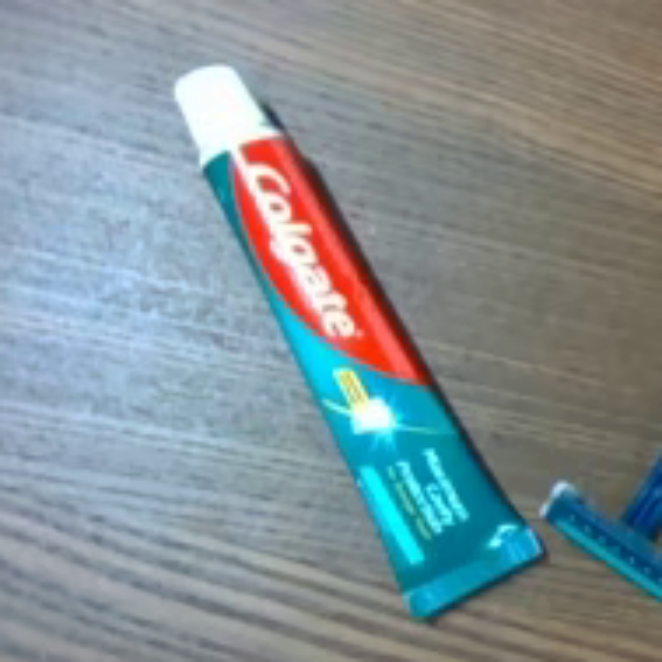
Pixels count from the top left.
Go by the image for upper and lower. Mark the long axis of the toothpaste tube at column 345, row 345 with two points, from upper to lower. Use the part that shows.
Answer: column 199, row 69 and column 477, row 592
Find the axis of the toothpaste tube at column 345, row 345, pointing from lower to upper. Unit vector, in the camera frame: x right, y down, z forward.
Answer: x=-0.42, y=-0.88, z=0.22
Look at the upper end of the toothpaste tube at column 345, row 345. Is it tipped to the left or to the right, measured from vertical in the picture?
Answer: to the left
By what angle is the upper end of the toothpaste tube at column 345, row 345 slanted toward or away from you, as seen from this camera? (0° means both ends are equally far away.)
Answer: away from me by 12 deg
